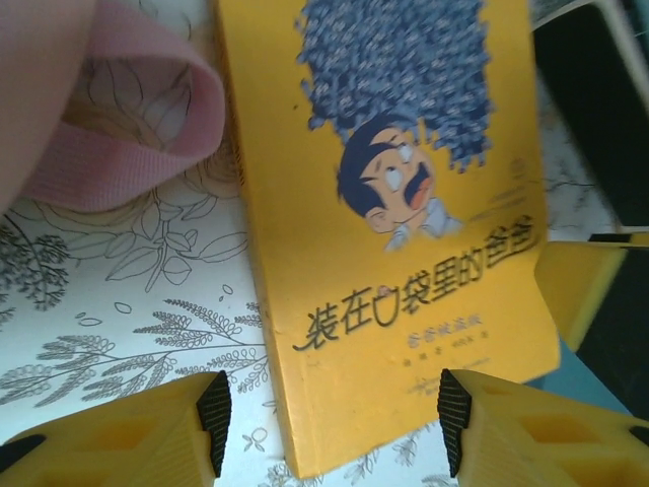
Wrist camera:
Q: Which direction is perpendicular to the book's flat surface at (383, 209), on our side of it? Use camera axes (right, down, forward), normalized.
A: (0.41, 0.06, -0.91)
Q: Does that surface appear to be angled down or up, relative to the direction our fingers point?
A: up
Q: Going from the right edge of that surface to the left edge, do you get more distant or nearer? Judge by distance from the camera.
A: nearer
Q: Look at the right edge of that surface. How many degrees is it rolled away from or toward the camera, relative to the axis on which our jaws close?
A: away by 26°
